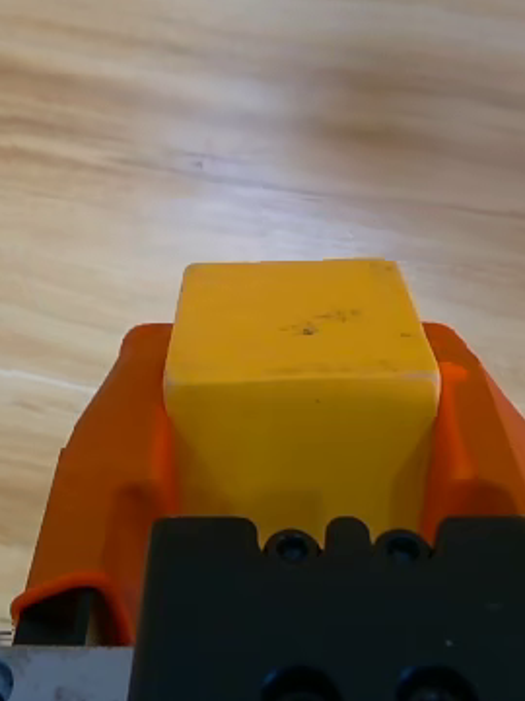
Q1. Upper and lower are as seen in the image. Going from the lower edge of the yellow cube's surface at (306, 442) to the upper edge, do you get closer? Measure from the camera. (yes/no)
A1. yes

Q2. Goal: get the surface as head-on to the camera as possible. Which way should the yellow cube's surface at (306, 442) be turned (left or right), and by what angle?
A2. turn it left by 3 degrees

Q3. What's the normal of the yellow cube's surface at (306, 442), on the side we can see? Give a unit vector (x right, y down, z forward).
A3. x=0.00, y=0.51, z=-0.86

